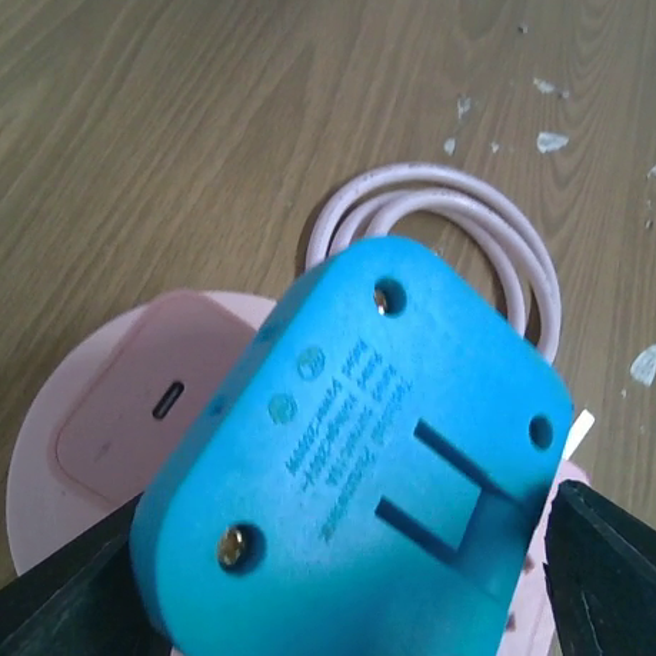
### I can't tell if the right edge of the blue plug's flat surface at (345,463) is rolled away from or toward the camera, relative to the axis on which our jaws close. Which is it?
Away

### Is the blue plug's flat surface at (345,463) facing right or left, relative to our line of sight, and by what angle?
Right by 28 deg

